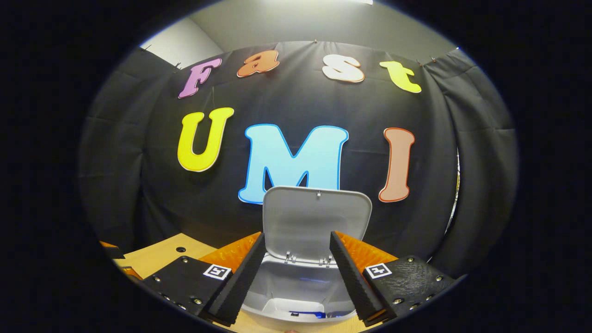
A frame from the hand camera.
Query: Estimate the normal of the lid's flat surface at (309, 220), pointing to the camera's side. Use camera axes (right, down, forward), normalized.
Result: [-0.19, 0.17, -0.97]
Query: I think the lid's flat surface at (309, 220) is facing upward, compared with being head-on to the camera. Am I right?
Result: No
